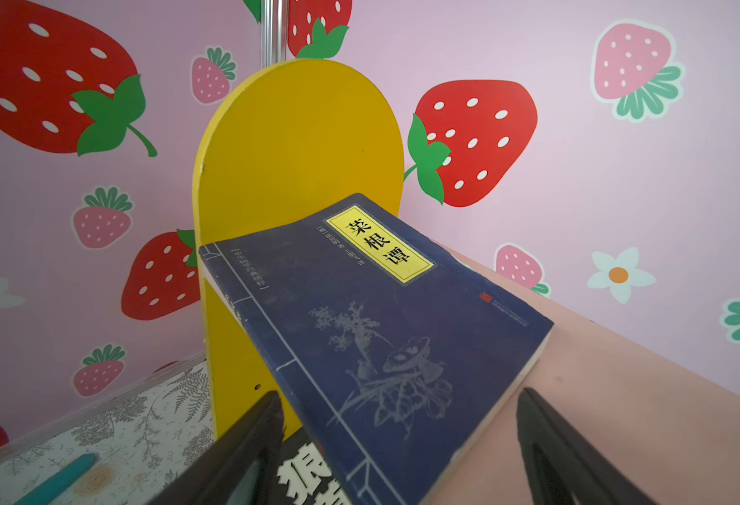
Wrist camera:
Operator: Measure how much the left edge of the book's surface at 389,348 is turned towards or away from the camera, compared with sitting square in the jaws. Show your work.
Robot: Normal (right, down, forward): x=0.04, y=-0.81, z=-0.58
Line between the fingertips: x=1.00, y=0.00, z=-0.09
Result: Towards by 6 degrees.
